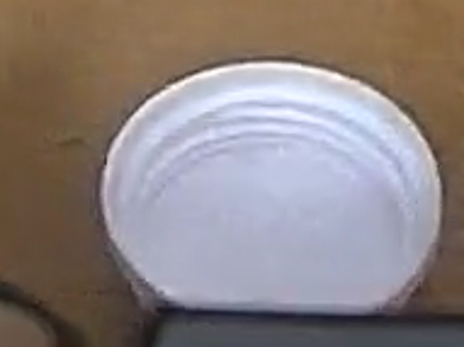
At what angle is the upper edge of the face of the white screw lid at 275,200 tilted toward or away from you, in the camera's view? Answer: 33 degrees away.
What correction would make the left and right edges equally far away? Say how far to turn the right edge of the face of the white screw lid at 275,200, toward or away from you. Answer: Turn it 3 degrees away from me.
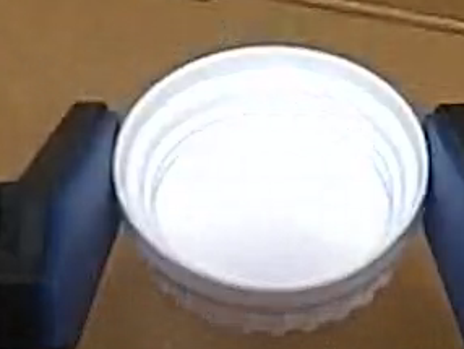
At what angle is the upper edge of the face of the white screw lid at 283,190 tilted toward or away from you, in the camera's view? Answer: 34 degrees away.
